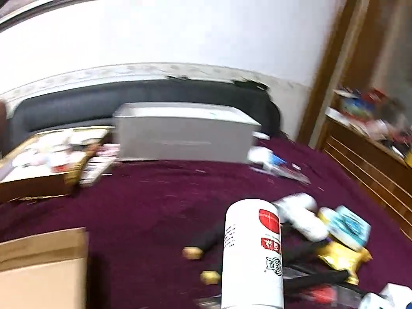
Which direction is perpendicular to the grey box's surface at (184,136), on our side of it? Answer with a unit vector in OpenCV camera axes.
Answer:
[0.15, 0.38, -0.91]
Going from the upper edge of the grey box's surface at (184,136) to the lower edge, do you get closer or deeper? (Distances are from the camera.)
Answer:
Deeper
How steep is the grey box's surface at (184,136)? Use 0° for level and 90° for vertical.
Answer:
90 degrees
